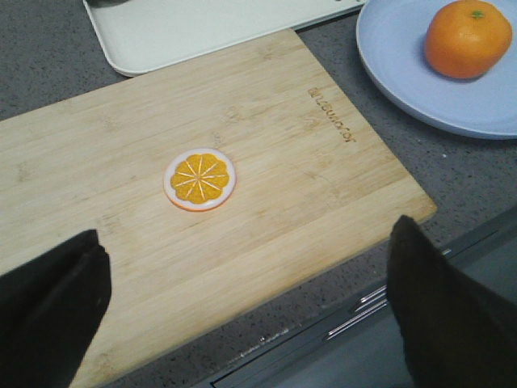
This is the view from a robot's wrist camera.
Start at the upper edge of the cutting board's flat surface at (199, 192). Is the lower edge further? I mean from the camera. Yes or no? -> No.
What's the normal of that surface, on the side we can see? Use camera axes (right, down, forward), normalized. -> x=0.03, y=-0.48, z=-0.88
